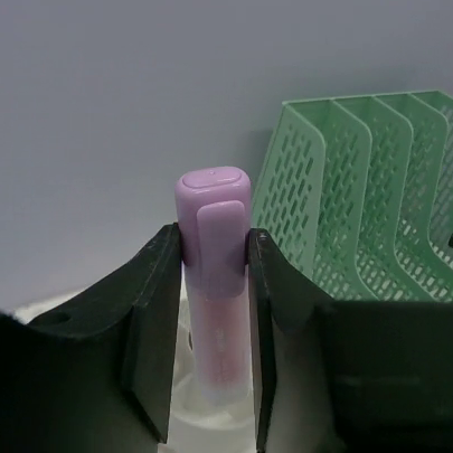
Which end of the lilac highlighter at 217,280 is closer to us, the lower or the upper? The upper end.
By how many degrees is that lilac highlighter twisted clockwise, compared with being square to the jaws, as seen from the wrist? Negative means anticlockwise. -1
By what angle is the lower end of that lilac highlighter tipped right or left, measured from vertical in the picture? 3° right.
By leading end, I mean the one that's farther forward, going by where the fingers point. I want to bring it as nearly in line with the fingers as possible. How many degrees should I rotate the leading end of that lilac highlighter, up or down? Turn it 72° down.
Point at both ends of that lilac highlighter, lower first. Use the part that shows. 224,404 and 211,167
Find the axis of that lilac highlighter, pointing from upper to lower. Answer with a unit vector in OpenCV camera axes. x=0.03, y=0.79, z=0.61
